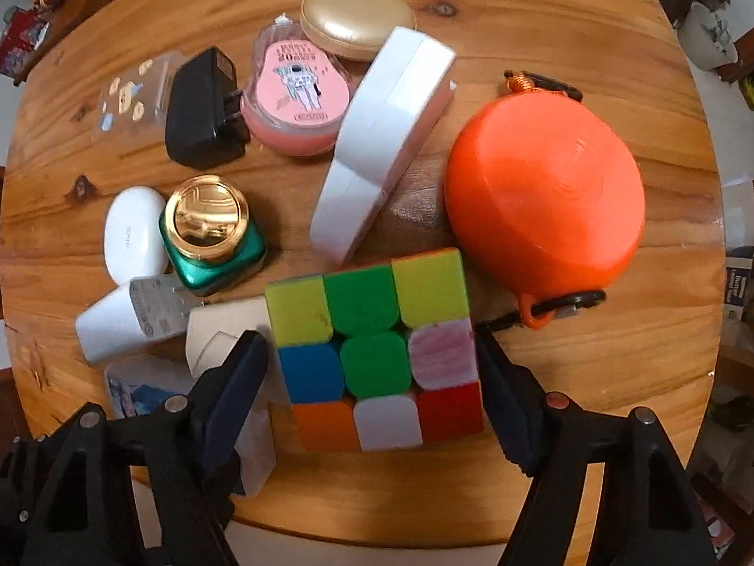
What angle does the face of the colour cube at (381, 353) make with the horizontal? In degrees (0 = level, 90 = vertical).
1 degree
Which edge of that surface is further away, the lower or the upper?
Lower
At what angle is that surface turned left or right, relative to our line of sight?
5 degrees left
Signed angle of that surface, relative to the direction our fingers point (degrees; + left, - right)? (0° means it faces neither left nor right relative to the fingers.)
8
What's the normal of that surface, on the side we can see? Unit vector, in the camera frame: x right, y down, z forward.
[-0.10, 0.10, -0.99]
